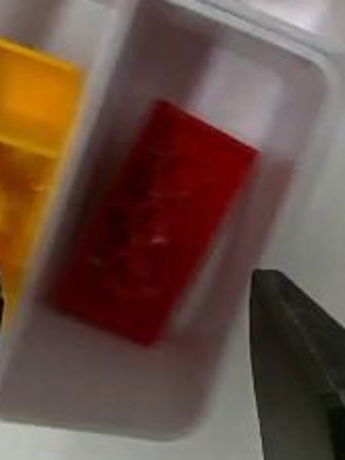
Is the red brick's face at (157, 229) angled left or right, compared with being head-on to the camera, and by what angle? 0°
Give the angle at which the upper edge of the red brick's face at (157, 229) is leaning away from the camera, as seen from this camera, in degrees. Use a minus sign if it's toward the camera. -8
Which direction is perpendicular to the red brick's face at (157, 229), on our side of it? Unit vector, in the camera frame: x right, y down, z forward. [0.02, 0.13, -0.99]
